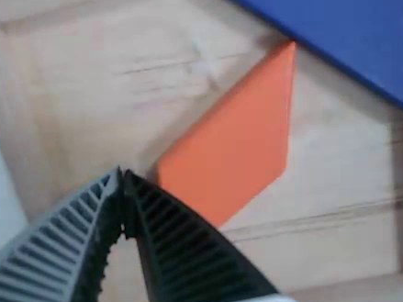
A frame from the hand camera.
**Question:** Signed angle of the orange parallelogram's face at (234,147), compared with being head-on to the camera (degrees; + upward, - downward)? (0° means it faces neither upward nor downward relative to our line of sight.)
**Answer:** -23

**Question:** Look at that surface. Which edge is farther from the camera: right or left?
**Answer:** The right edge.

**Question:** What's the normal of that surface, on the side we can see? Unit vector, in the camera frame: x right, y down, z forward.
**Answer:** (0.15, 0.40, -0.91)

